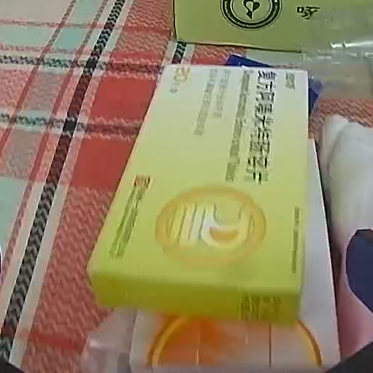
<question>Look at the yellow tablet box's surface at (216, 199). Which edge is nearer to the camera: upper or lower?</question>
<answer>lower</answer>
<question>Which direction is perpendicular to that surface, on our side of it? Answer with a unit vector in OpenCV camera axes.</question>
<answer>[0.00, -0.61, -0.79]</answer>
